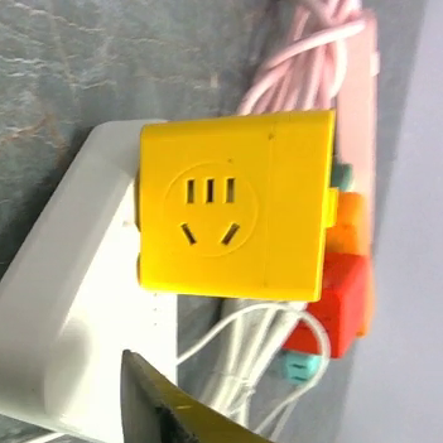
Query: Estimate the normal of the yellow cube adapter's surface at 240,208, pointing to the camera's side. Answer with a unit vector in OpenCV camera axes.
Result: (-0.21, 0.11, -0.97)
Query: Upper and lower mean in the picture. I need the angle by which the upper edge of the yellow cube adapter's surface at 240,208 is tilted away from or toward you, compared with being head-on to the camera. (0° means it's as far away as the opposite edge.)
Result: toward me by 5 degrees
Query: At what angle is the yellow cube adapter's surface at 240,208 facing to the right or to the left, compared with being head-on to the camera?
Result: to the left by 10 degrees
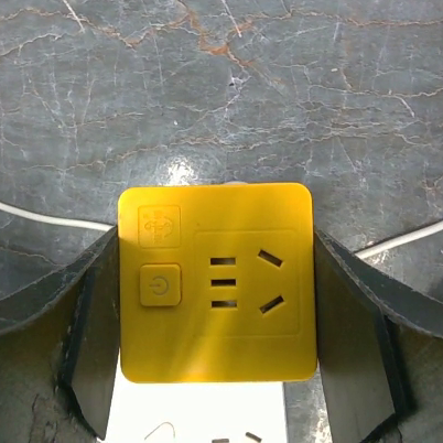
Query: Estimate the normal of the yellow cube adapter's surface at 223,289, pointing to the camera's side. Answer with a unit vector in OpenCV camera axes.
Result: (-0.03, 0.00, -1.00)
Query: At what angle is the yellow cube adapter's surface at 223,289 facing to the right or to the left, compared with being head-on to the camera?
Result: to the left by 2 degrees
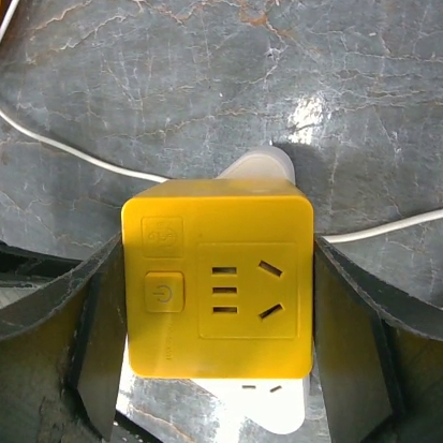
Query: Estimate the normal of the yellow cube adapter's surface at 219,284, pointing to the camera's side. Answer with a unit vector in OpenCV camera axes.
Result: (-0.08, 0.13, -0.99)
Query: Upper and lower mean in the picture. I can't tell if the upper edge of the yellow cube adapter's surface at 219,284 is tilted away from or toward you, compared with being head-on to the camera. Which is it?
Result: toward me
